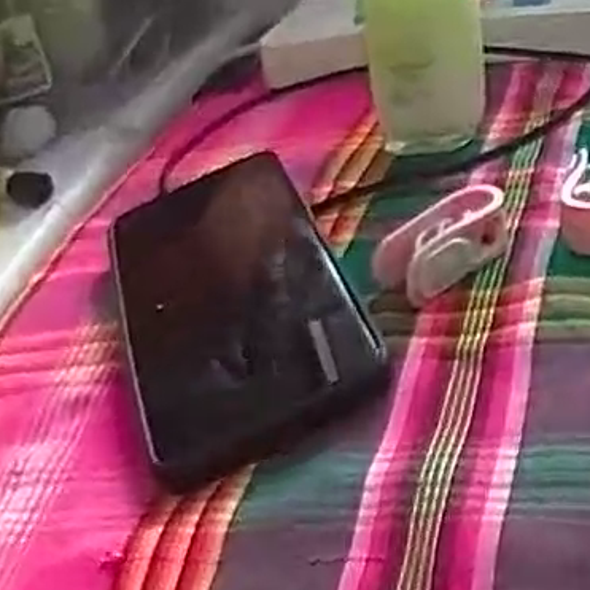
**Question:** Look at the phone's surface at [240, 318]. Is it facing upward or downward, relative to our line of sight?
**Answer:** Up

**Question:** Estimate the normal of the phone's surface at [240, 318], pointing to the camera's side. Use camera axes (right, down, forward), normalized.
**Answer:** (-0.29, -0.78, -0.55)

